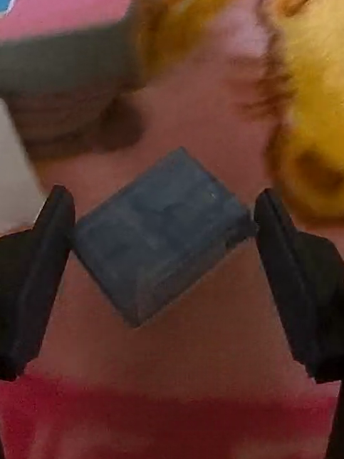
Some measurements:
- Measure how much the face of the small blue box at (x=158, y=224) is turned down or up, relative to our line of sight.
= 24° up
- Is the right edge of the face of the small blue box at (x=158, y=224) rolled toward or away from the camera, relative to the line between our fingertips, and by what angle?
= 8° toward
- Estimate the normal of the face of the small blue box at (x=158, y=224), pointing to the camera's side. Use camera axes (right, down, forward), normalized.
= x=-0.11, y=-0.39, z=-0.91
